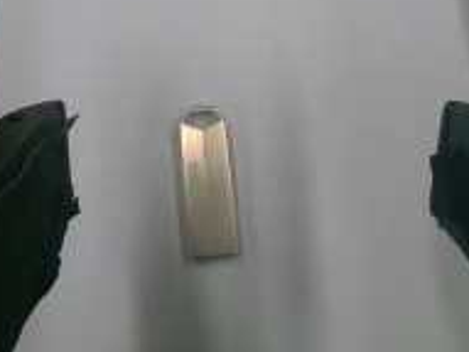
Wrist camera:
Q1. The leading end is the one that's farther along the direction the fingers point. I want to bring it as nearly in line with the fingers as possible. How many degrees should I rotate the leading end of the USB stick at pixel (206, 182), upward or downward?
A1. Turn it downward by 58 degrees.

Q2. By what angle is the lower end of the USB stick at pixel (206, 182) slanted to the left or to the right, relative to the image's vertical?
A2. To the right by 6 degrees.

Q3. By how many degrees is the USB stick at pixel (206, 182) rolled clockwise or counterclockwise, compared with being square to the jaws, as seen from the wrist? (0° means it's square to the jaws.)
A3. Counterclockwise by 7 degrees.

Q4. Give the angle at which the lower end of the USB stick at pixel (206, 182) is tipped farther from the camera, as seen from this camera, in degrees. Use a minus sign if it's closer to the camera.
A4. -5

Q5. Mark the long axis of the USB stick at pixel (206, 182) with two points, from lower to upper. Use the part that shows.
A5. (214, 258) and (198, 108)

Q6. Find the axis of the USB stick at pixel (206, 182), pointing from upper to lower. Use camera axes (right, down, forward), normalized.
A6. x=0.12, y=0.99, z=-0.09

